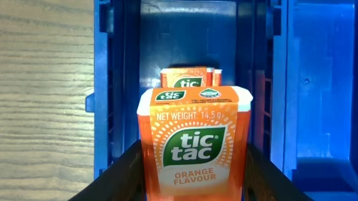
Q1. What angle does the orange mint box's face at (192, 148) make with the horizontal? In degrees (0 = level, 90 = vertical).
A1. 12 degrees

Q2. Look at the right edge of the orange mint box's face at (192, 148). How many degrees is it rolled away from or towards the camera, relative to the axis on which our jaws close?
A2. 7 degrees away from the camera

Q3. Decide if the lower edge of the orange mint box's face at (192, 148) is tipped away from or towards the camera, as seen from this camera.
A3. Away from the camera

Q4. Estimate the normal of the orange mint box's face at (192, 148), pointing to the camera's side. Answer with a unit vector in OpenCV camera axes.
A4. x=0.01, y=0.34, z=-0.94

